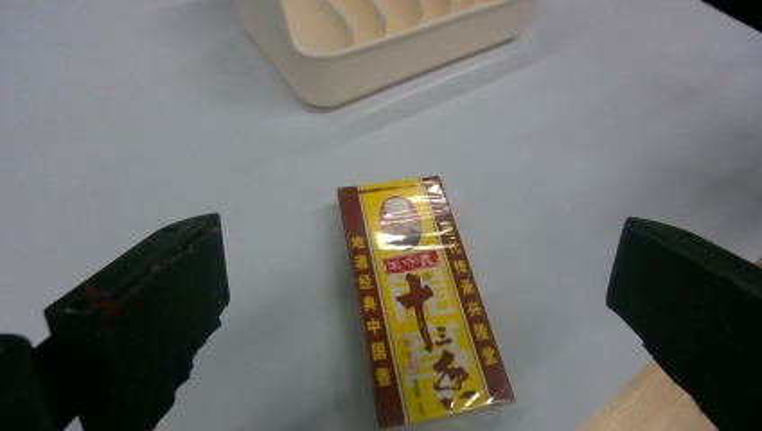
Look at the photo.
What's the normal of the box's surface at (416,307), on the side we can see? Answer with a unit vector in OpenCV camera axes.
x=0.06, y=-0.53, z=-0.85
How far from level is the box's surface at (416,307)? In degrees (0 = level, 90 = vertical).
0°
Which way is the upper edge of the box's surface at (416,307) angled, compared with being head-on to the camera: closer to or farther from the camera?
farther from the camera
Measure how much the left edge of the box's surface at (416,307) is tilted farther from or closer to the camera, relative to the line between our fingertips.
4° closer to the camera
